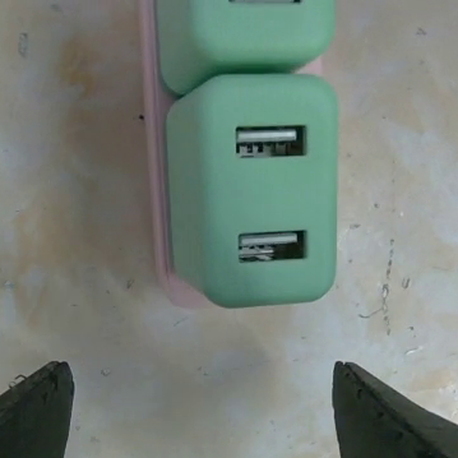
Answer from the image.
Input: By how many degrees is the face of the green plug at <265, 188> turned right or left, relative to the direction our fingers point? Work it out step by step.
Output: Normal (right, down, forward): [0.22, 0.07, -0.97]
Fingers: [-0.03, -0.67, 0.74]
Result: 12° right
